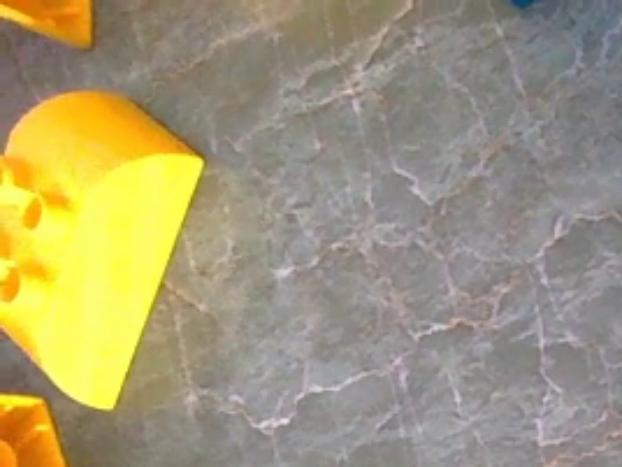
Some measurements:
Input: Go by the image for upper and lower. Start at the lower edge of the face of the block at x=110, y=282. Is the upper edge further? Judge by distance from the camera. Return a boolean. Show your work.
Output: Normal (right, down, forward): (0.50, 0.41, -0.76)
Result: false
